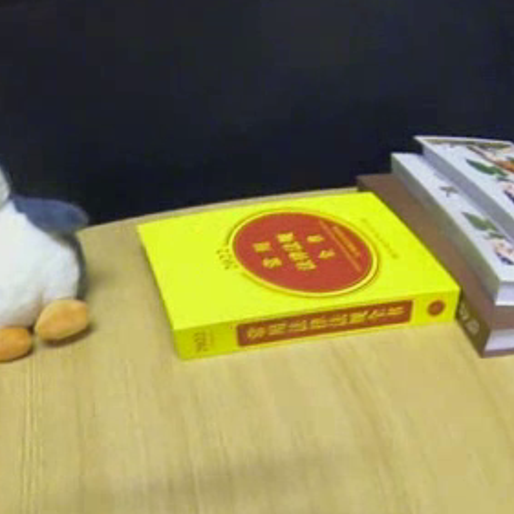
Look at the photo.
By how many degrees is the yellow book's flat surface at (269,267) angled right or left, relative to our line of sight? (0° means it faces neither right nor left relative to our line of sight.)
1 degree left.
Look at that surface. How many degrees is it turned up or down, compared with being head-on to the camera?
52 degrees up.
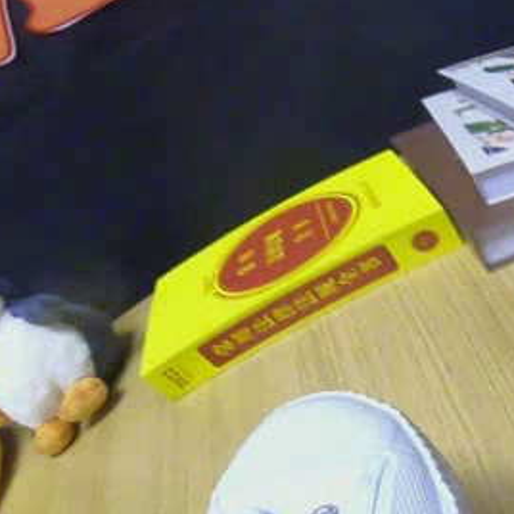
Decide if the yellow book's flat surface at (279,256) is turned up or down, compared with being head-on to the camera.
Up.
